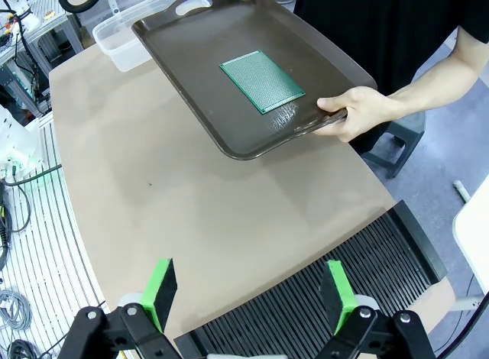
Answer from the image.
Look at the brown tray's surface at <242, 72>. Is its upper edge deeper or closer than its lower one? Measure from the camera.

deeper

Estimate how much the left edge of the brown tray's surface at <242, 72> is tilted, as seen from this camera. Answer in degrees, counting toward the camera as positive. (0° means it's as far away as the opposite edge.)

2

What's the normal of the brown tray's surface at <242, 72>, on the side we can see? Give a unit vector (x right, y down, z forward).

(0.03, -0.42, -0.90)

